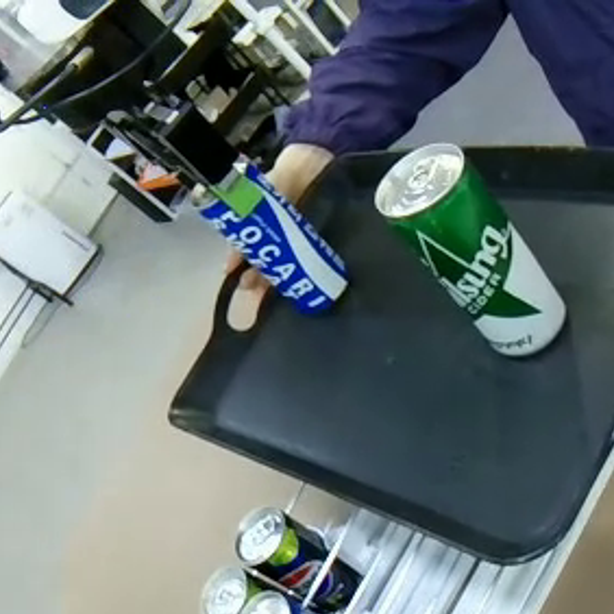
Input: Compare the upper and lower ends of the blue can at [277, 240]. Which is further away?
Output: lower
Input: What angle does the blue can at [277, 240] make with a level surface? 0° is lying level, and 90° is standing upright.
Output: 84 degrees
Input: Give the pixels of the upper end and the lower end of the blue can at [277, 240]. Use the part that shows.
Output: [217, 180] and [336, 301]
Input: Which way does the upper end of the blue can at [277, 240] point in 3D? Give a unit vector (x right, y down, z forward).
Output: [-0.56, -0.55, -0.62]
